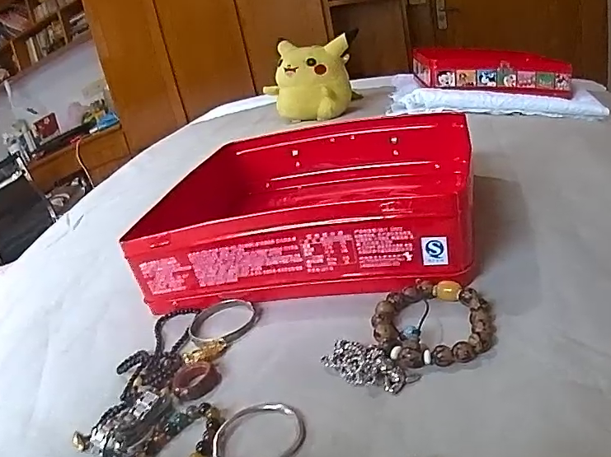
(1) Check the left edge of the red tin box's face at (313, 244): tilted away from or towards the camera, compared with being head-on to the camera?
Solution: away
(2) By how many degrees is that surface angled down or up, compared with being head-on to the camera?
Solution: 27° down
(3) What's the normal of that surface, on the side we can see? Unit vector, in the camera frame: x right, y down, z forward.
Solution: [-0.25, 0.42, -0.87]
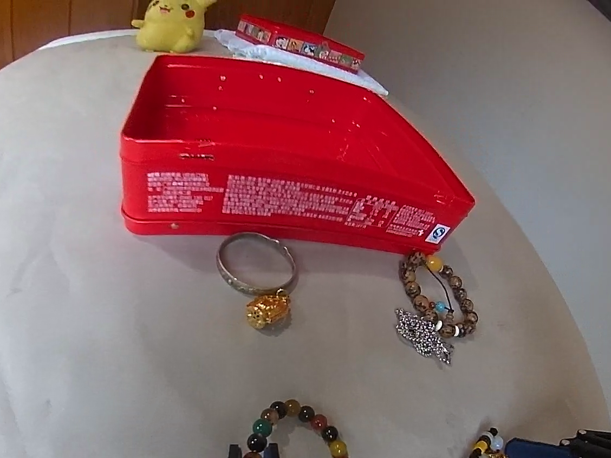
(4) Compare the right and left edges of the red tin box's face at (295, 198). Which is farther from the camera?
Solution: right
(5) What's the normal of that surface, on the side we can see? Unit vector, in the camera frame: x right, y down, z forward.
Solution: [0.23, 0.67, -0.71]
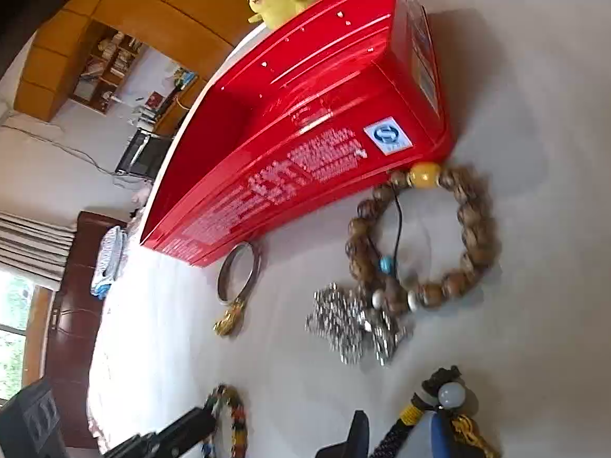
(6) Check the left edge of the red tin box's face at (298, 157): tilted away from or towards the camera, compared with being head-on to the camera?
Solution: away
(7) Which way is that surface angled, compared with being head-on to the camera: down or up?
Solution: down
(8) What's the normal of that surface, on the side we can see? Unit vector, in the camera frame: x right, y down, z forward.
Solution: [-0.11, 0.85, -0.52]
